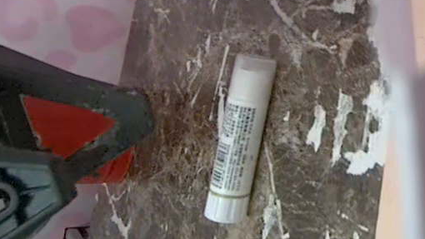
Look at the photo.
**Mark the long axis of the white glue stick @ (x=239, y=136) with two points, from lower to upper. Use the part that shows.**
(x=222, y=223) and (x=255, y=56)

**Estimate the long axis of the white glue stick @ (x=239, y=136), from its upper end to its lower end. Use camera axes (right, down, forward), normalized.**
[-0.16, 0.97, 0.20]

